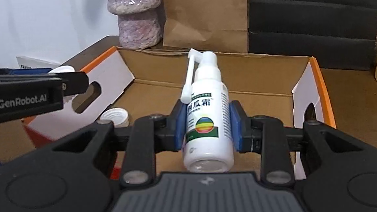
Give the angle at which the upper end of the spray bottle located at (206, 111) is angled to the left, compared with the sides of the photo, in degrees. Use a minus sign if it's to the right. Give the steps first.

Ends: upper (203, 48); lower (210, 173)
Result: 3

